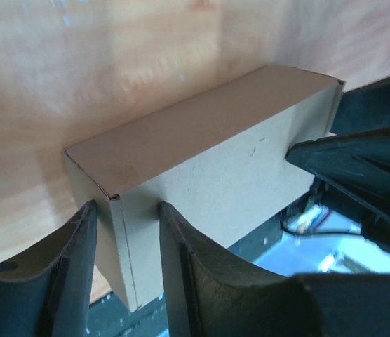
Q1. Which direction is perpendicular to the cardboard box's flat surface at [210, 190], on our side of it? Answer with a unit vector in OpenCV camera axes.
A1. (0.69, 0.41, -0.60)

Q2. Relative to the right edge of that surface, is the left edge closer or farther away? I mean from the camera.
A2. closer

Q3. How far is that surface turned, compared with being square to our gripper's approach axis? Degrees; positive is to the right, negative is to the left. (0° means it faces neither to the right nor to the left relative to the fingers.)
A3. 35

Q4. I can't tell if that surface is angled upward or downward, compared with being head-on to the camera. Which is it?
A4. downward

